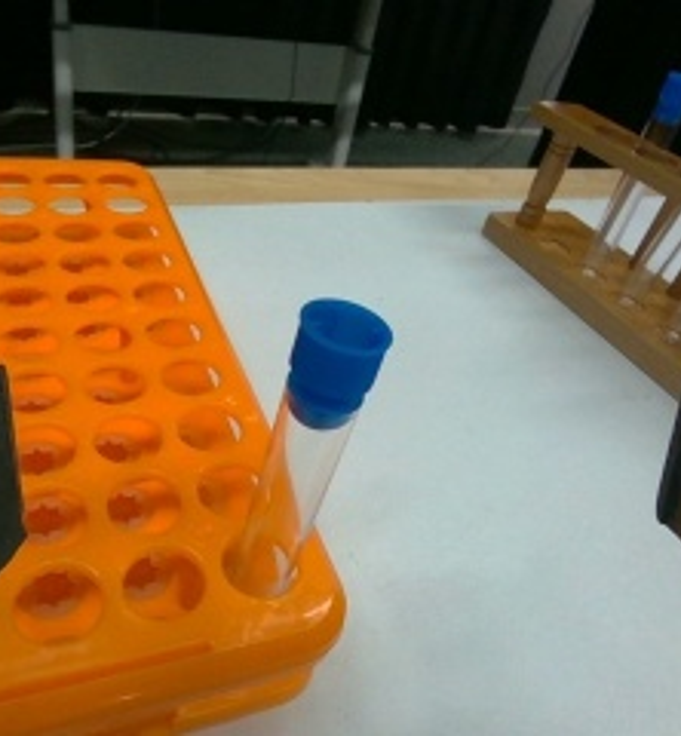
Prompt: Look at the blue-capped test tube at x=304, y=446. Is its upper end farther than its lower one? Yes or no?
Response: no

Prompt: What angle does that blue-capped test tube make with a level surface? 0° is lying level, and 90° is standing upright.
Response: 87°

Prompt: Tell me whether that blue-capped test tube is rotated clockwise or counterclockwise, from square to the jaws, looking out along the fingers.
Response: CW

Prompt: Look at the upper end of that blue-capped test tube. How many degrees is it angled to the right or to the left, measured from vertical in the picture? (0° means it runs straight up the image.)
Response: right by 20°

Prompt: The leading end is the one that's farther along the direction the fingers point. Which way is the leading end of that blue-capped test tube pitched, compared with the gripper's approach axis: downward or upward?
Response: down

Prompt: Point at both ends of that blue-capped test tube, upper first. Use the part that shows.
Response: x=354, y=304 and x=251, y=594

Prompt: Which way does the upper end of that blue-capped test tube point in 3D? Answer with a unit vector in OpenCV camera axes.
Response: x=0.27, y=-0.75, z=-0.61

